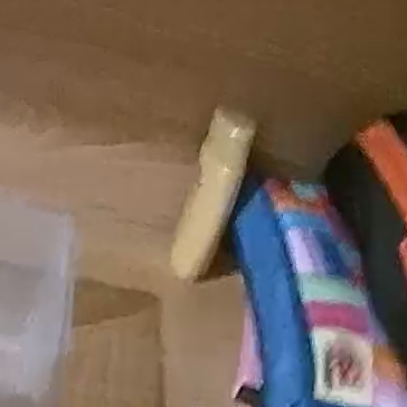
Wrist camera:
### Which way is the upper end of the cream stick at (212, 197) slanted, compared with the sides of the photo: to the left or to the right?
to the right

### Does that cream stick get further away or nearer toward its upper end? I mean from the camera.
nearer

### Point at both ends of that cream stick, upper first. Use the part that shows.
(236, 112) and (182, 279)

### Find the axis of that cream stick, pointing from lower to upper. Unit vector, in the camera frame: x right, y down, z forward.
(0.30, -0.83, -0.47)

